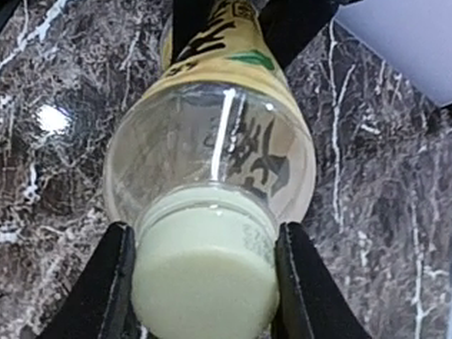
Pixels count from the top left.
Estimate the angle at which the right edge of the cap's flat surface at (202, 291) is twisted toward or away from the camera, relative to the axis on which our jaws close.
toward the camera by 3°
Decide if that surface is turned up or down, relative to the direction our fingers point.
up
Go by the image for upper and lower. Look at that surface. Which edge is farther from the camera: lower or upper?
the lower edge
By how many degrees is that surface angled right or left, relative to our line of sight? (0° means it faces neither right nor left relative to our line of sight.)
left by 5°
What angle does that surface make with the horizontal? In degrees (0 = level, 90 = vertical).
48°
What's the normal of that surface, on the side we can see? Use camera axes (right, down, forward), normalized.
[-0.02, 0.32, -0.95]
